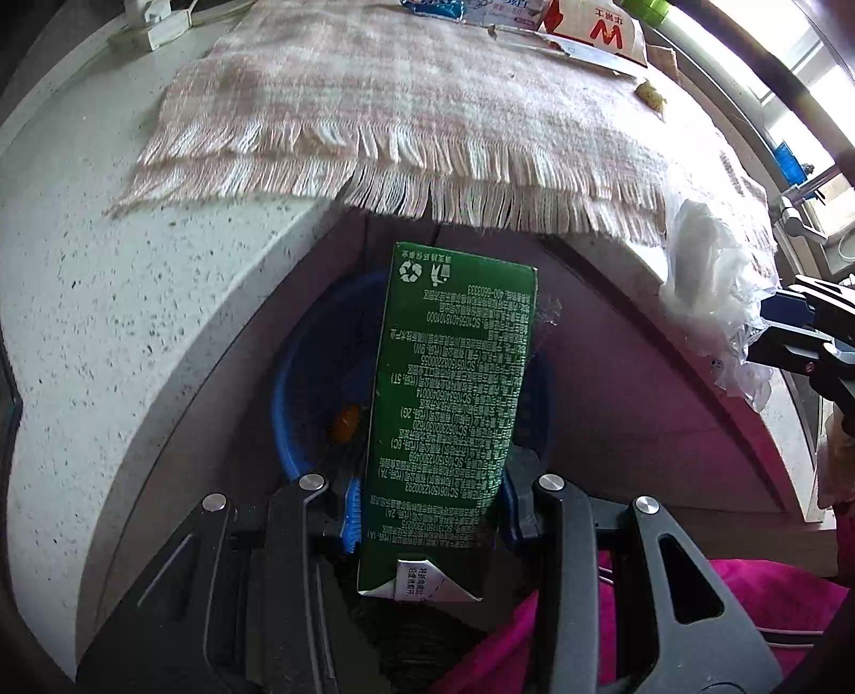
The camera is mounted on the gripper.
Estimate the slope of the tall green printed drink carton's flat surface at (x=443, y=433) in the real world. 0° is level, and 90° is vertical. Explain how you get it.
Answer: Normal (right, down, forward): (0.00, -0.02, -1.00)
Up: (0.21, -0.15, -0.97)
Result: 15°.
